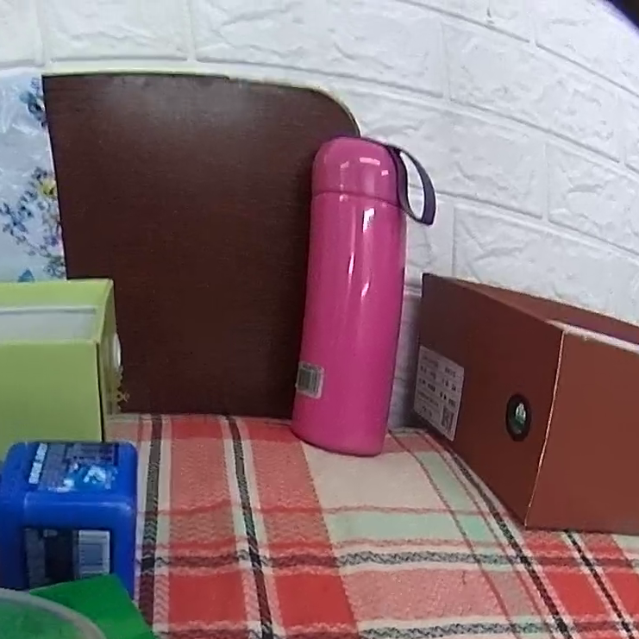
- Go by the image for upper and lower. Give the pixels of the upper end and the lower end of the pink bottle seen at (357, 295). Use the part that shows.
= (365, 139) and (333, 451)
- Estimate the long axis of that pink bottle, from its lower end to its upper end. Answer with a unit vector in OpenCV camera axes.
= (0.16, -0.99, 0.03)
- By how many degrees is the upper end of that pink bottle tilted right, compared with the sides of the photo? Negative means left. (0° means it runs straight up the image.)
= 6
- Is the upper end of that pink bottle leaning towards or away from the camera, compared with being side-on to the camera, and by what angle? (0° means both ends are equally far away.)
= away by 5°
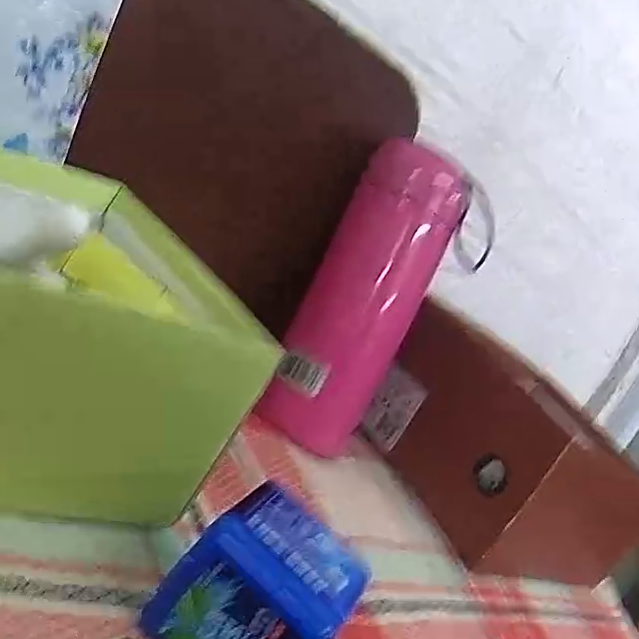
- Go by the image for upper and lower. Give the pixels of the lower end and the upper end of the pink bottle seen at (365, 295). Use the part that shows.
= (292, 440) and (428, 148)
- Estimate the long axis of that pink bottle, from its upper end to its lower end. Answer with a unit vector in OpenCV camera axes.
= (-0.47, 0.88, -0.03)
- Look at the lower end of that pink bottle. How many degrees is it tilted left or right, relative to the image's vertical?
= left by 25°
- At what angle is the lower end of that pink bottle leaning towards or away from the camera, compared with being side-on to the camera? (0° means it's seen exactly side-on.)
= towards by 5°
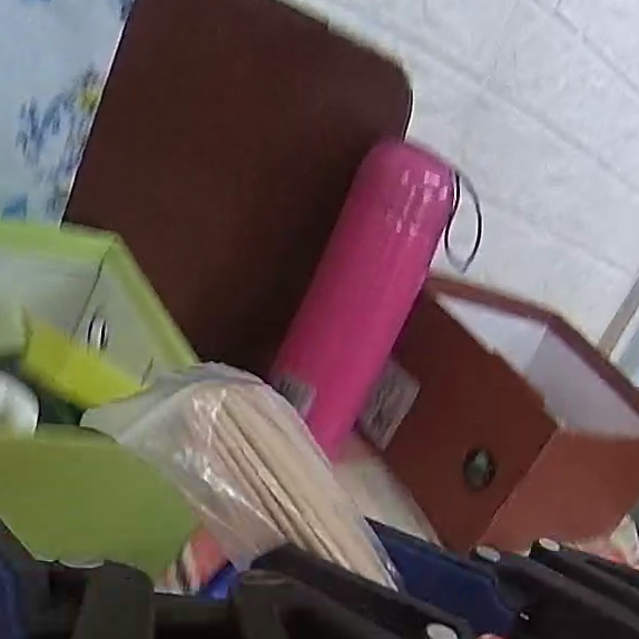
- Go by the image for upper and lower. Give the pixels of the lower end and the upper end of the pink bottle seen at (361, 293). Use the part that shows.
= (293, 436) and (419, 146)
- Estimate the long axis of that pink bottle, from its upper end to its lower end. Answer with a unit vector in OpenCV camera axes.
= (-0.43, 0.89, 0.12)
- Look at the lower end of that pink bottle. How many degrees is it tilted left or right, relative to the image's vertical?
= left by 23°
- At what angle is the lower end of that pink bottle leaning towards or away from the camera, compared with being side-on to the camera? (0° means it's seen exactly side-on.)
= away by 4°
